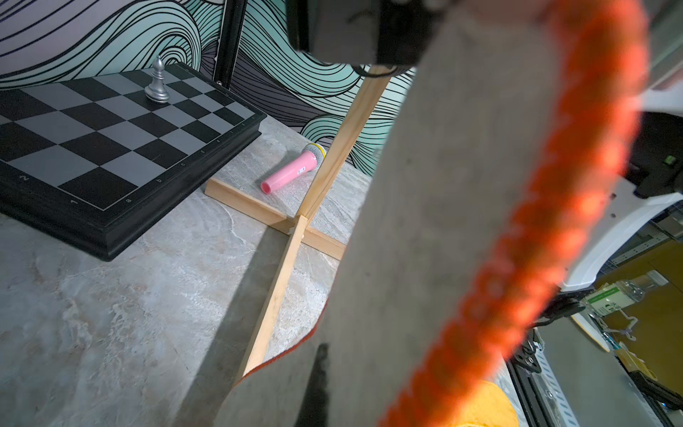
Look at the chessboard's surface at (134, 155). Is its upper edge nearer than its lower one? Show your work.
Normal (right, down, forward): (0.48, -0.67, -0.57)
Result: no
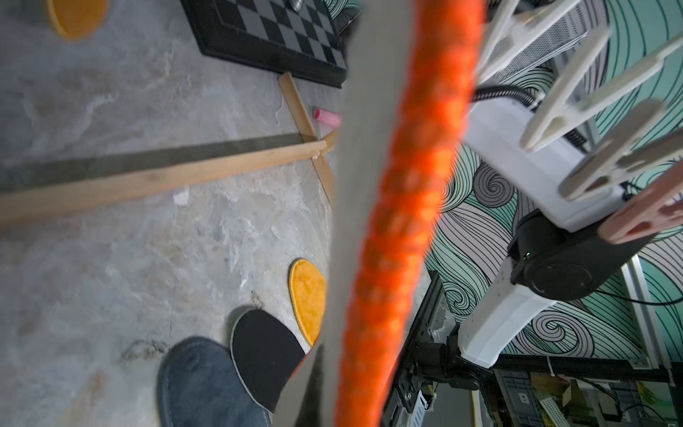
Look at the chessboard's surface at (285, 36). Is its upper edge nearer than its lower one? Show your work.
Normal (right, down, forward): (0.75, -0.28, -0.60)
Result: no
